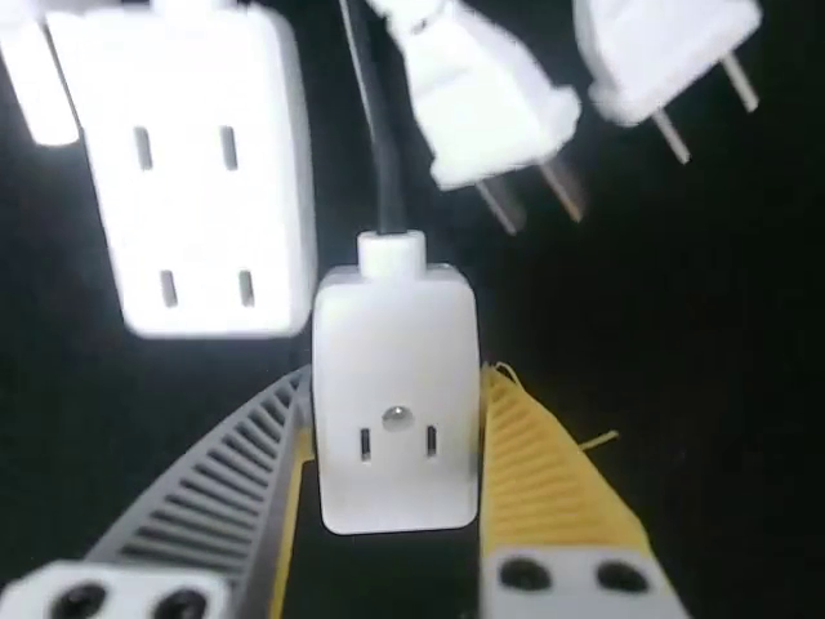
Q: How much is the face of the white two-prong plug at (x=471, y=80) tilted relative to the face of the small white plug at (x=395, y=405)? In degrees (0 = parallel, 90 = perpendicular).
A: 36°
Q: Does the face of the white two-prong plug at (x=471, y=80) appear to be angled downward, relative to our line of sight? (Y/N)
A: Y
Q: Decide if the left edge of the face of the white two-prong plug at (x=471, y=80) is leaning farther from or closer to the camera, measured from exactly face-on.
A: farther from the camera
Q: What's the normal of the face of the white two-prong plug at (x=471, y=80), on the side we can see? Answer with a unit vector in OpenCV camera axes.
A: x=-0.43, y=0.59, z=-0.68
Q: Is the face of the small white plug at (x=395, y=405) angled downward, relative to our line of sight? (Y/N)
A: Y
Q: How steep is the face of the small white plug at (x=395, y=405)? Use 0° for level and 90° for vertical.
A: 13°
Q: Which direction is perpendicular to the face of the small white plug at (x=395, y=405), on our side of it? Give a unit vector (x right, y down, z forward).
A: x=0.02, y=0.29, z=-0.96
